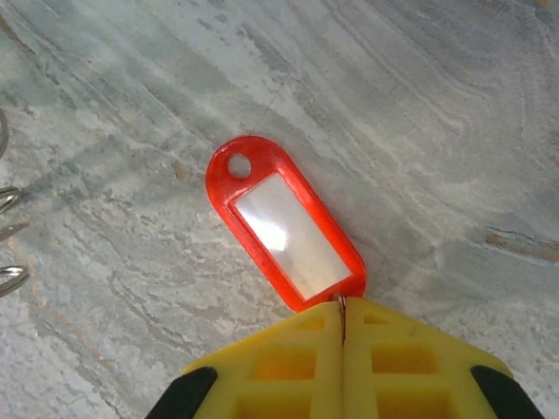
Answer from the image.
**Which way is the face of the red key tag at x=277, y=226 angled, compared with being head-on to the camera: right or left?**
Left

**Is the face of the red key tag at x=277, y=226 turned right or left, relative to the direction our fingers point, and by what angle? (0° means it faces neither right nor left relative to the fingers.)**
6 degrees left

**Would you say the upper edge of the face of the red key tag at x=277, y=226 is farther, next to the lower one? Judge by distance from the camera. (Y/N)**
N

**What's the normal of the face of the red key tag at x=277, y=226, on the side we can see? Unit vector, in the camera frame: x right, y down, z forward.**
(-0.24, 0.30, -0.92)

